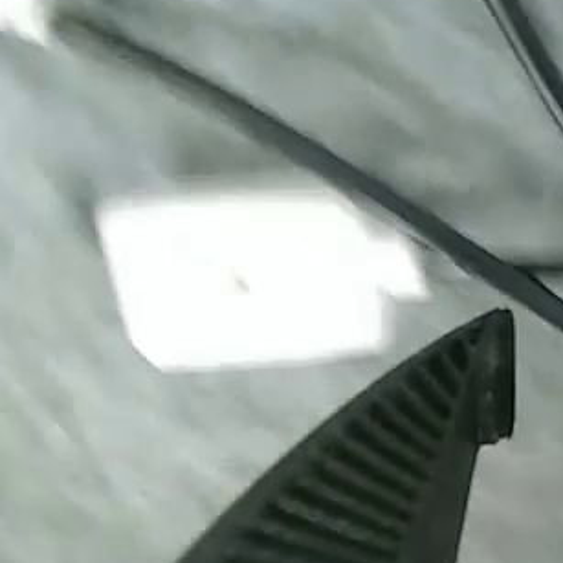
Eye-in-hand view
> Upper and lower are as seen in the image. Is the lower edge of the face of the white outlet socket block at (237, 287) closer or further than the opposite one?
further
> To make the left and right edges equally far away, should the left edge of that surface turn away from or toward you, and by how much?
turn it toward me by 26°
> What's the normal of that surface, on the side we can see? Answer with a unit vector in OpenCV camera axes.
(-0.37, 0.31, -0.87)
